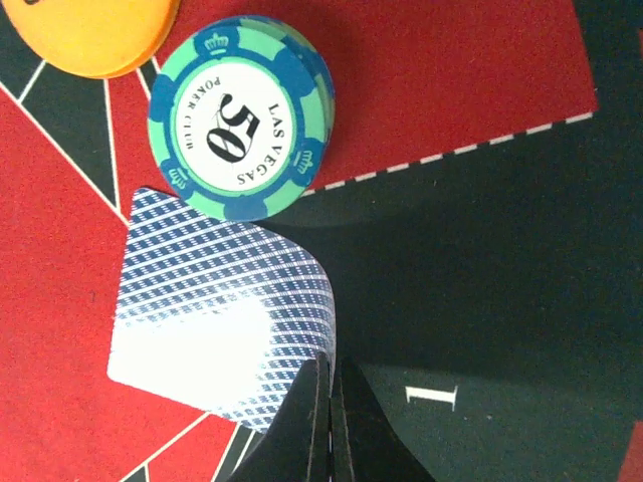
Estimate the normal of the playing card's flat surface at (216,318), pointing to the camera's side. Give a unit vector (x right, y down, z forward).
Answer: x=-0.21, y=0.24, z=-0.95
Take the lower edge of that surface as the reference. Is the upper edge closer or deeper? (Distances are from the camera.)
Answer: Closer.
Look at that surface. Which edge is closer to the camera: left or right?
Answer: Right.
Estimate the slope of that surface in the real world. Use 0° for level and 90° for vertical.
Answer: 1°.
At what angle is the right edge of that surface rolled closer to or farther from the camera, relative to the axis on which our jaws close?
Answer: 11° closer.
